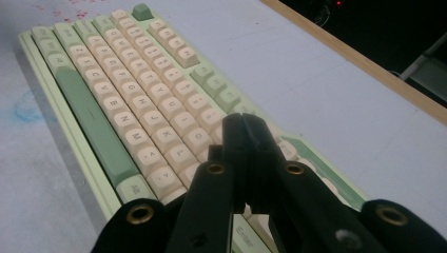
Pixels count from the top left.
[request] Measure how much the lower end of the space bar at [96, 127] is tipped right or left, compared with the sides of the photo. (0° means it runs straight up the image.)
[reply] Right by 31°
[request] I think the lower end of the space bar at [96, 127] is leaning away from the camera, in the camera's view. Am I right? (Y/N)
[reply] N
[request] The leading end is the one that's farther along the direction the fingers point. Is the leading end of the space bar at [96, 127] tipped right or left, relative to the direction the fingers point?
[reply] Left
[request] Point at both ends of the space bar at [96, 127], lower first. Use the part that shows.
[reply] [127, 179] and [60, 67]
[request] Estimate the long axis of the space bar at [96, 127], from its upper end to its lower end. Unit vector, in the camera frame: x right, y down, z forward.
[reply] [0.63, 0.67, -0.39]
